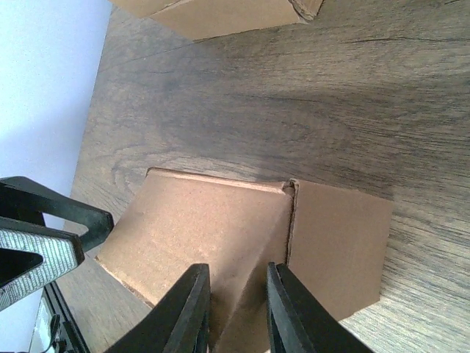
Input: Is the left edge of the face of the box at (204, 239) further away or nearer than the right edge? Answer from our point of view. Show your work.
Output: Normal (right, down, forward): (-0.58, -0.55, -0.60)
Result: further away
